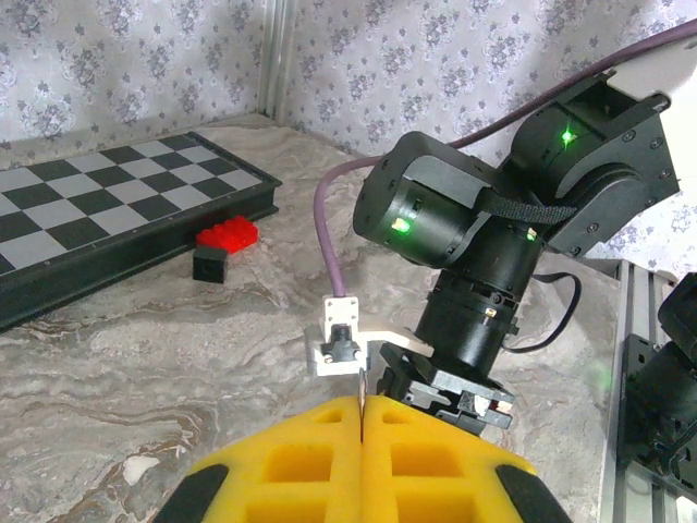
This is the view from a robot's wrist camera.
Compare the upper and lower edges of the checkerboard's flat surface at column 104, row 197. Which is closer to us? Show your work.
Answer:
Normal (right, down, forward): [0.21, -0.78, -0.59]
Result: The lower edge.
